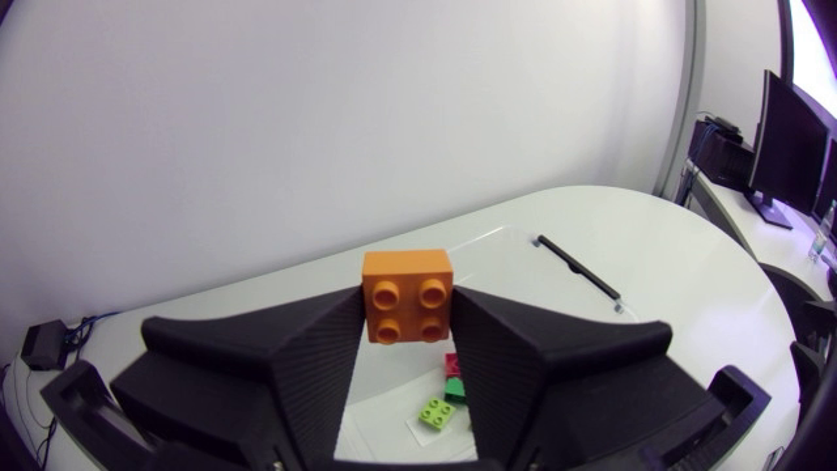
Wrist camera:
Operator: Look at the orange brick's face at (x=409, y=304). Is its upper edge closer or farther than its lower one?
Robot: Closer.
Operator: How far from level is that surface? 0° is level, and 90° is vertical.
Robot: 66 deg.
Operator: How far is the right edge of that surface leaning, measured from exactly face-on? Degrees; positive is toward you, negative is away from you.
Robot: -2
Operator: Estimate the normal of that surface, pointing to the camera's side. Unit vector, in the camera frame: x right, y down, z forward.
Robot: (0.06, 0.24, -0.97)
